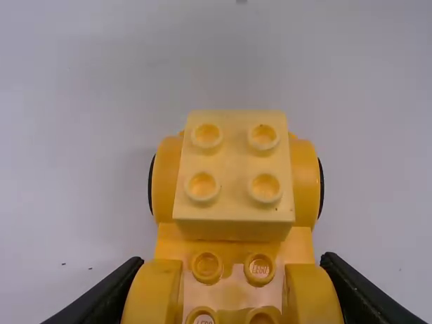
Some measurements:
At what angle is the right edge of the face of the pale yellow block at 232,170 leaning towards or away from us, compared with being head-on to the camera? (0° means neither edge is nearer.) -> 1° towards
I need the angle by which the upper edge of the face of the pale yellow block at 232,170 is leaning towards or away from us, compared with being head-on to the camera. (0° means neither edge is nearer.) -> 24° away
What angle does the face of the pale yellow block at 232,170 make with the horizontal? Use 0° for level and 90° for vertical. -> 7°
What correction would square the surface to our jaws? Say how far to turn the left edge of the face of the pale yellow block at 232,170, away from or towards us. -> turn it 1° towards us
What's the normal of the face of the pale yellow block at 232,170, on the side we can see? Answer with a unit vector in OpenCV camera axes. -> [-0.06, -0.44, -0.90]
